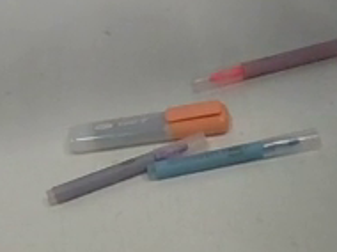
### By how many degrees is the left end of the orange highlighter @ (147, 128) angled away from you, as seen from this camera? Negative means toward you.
8

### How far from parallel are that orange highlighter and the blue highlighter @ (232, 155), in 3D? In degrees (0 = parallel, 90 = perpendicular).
8°.

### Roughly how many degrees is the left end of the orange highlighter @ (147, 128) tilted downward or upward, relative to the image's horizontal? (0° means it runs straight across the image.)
Down by 10°.

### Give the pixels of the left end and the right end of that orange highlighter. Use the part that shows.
(67, 142) and (229, 113)

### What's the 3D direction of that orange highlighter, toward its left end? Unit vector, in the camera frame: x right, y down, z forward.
[-0.98, 0.16, 0.11]

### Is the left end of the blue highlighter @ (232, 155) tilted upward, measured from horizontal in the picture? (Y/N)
N

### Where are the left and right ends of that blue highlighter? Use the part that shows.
(147, 172) and (320, 138)

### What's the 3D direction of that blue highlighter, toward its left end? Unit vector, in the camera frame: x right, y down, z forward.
[-0.98, 0.18, -0.03]

